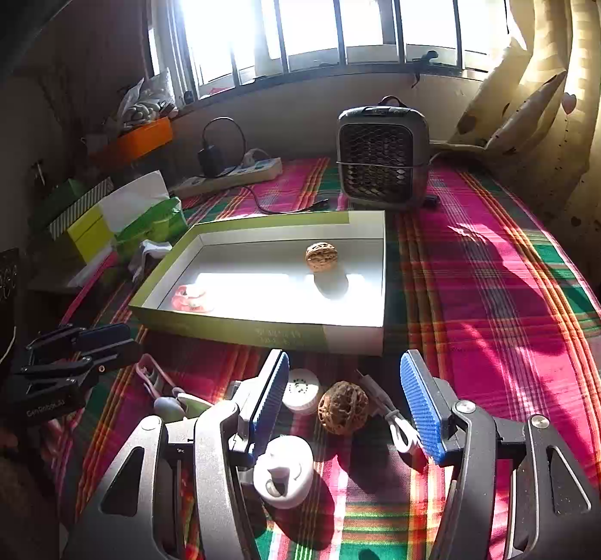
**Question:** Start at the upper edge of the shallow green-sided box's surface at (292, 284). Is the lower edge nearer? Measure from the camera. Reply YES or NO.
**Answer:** YES

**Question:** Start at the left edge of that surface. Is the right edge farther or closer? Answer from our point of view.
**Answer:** Closer

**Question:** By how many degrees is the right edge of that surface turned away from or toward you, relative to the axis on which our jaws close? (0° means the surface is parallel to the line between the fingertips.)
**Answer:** 6° toward

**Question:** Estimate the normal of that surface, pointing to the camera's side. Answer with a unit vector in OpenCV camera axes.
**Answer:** (-0.21, -0.72, -0.66)

